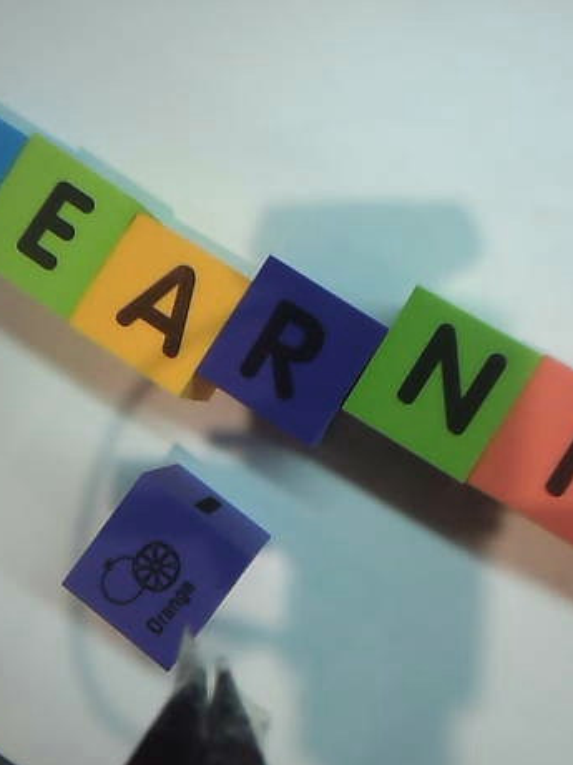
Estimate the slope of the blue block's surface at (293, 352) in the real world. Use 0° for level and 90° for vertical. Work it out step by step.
Normal (right, down, forward): (-0.12, 0.00, -0.99)
Up: (-0.12, -0.03, -0.99)
Result: 2°
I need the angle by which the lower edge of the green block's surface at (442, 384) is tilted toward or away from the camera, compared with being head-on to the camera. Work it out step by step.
Normal (right, down, forward): (-0.12, -0.03, -0.99)
Result: Toward by 2°
